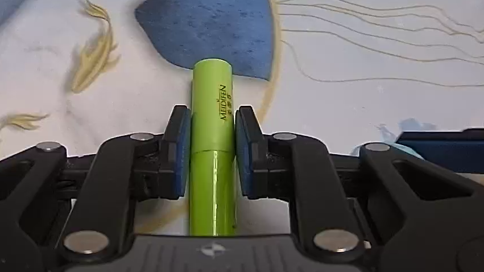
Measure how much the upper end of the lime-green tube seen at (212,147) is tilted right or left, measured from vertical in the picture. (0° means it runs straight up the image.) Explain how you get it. Ends: upper (209,58); lower (215,235)
Result: Left by 2°.
